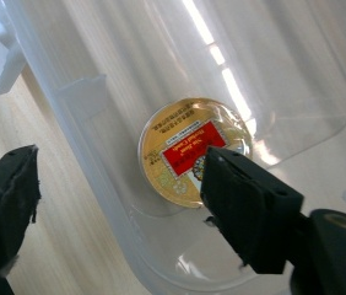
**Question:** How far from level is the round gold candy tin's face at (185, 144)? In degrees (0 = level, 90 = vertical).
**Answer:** 0°

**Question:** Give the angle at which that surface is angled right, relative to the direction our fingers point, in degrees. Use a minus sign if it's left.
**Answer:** -3

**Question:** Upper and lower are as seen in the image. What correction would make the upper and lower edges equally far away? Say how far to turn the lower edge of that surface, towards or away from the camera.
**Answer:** 0°

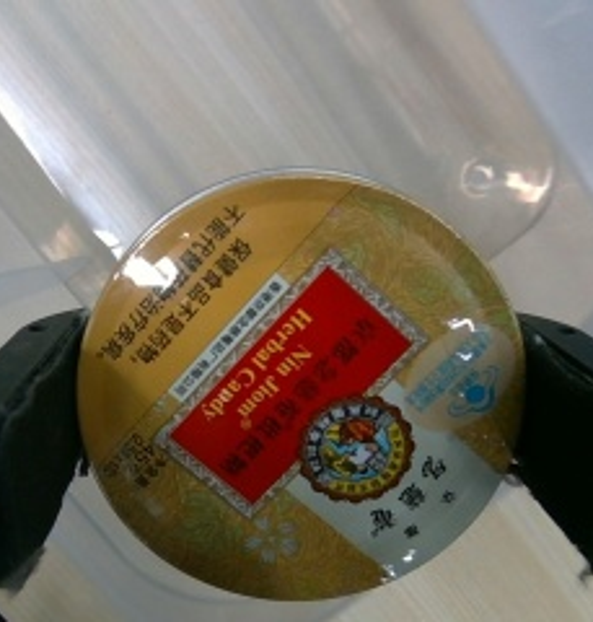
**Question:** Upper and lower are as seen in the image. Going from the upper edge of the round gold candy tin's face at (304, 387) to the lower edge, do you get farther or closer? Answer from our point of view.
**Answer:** farther

